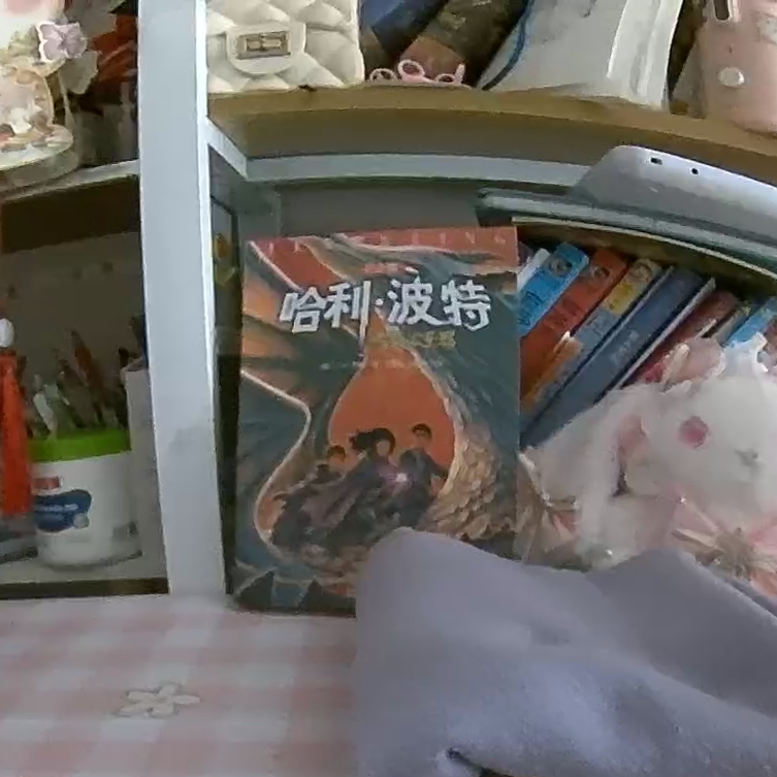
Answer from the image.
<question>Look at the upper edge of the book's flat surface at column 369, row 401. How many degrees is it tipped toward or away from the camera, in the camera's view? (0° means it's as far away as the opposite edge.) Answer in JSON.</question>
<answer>{"direction": "away", "degrees": 12}</answer>
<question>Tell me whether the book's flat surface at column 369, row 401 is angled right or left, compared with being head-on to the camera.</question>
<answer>Left</answer>
